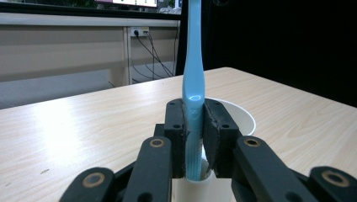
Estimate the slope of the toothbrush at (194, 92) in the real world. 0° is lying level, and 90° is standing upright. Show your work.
Ends: upper (194, 0); lower (194, 180)
Axis, lower to upper (right, down, forward): [-0.01, -0.99, -0.12]
Up: [0.07, -0.89, -0.45]
Result: 70°.
